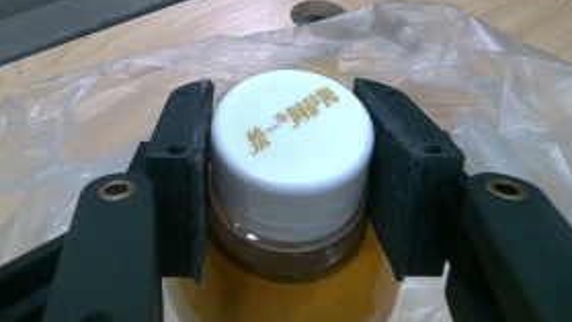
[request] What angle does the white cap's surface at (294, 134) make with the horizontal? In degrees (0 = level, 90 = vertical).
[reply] 5°.
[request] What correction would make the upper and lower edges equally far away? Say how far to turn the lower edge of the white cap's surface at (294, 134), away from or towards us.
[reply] Turn it away from us by 45°.
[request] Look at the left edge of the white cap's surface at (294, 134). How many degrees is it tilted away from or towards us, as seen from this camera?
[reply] Towards us by 7°.
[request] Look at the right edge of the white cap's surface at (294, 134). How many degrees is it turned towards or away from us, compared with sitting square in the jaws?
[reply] 0°.
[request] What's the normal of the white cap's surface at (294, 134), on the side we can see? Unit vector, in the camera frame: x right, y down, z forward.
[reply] (0.08, -0.66, -0.75)
